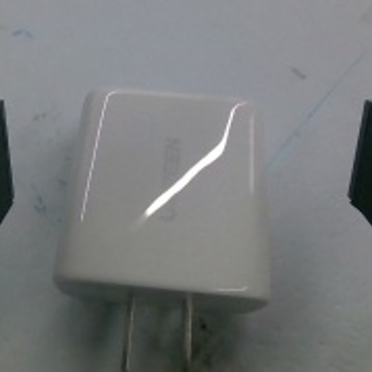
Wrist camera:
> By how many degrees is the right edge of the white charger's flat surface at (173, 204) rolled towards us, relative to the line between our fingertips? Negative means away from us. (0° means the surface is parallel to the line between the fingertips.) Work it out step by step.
Normal (right, down, forward): (0.11, -0.36, -0.93)
Line between the fingertips: (1.00, -0.01, 0.10)
Result: -1
